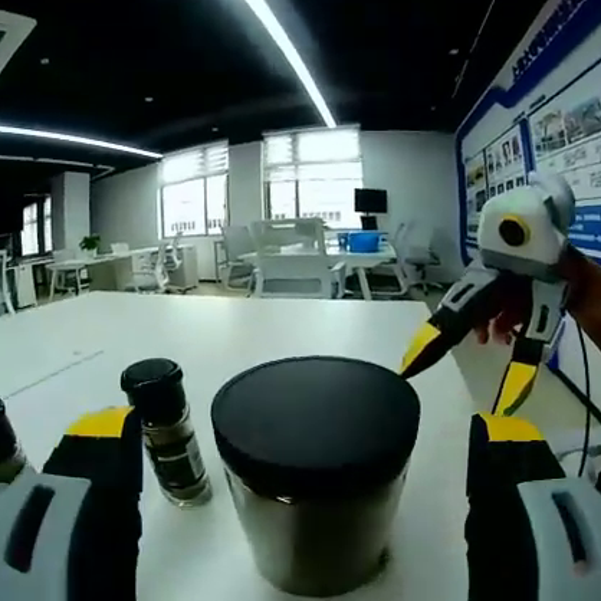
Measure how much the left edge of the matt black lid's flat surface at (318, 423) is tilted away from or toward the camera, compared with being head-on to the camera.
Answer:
0°
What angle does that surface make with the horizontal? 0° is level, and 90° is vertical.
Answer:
5°
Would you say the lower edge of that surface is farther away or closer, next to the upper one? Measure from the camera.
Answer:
Closer
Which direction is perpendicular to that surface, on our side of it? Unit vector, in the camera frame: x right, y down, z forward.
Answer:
x=-0.03, y=-0.95, z=-0.31
